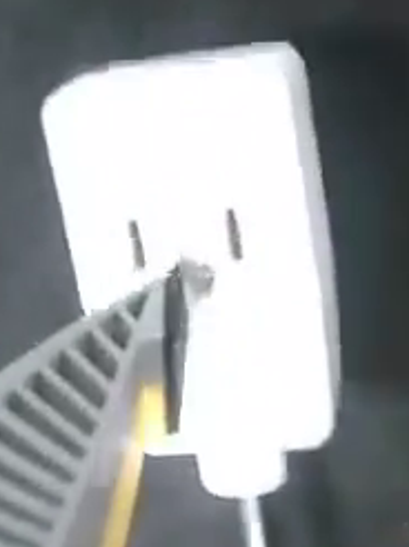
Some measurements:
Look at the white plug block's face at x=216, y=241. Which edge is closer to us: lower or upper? the upper edge
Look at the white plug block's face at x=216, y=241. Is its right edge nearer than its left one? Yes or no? yes
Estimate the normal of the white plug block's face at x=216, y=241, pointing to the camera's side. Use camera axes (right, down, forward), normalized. (-0.19, 0.41, -0.89)
